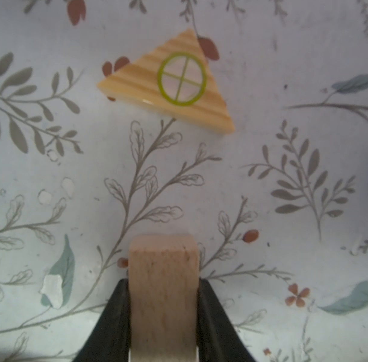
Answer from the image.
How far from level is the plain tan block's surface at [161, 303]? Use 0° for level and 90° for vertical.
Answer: 5°
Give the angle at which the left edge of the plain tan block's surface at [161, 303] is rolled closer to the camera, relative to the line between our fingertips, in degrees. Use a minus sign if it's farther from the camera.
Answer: 0
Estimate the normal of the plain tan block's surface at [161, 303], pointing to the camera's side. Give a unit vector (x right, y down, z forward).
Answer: [0.10, 0.05, -0.99]
